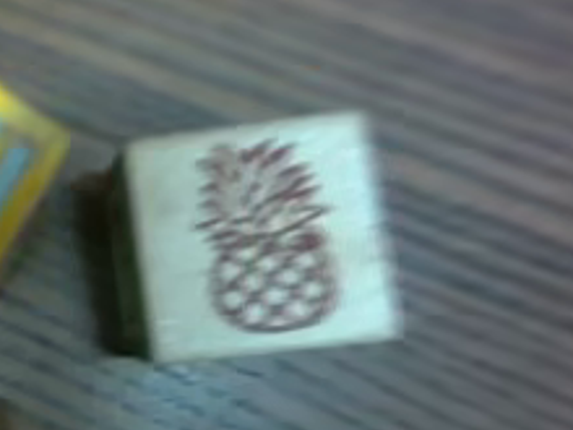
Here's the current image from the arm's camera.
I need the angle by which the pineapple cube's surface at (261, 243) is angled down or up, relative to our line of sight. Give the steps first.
Normal (right, down, forward): (0.25, -0.12, -0.96)
Result: 5 degrees up
